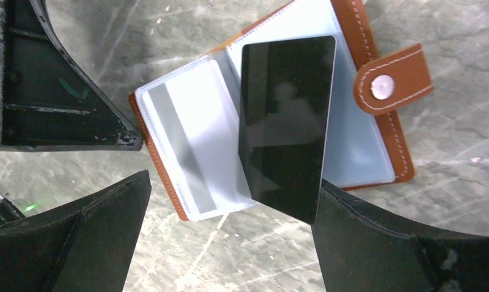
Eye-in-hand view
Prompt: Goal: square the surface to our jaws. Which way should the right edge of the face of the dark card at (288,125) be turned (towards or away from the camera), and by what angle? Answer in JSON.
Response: {"turn": "away", "degrees": 40}

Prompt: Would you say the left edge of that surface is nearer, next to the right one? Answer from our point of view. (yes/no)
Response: no

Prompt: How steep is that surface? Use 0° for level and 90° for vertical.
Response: 15°

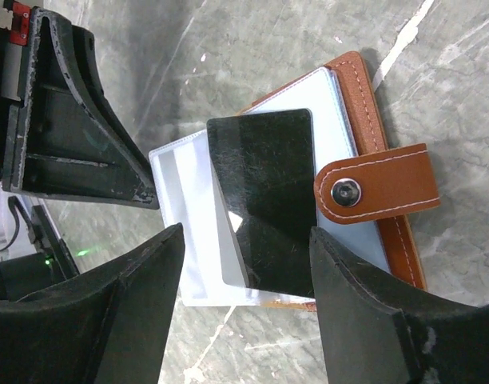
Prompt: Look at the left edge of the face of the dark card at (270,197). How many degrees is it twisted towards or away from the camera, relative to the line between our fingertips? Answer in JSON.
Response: {"direction": "away", "degrees": 33}

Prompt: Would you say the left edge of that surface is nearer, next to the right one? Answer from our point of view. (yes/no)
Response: no

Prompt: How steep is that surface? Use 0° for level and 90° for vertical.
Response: 11°

